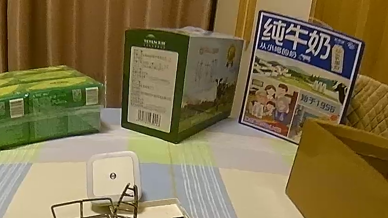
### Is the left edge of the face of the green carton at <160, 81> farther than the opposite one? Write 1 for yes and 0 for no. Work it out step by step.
Normal (right, down, forward): (-0.43, 0.18, -0.89)
Result: 1

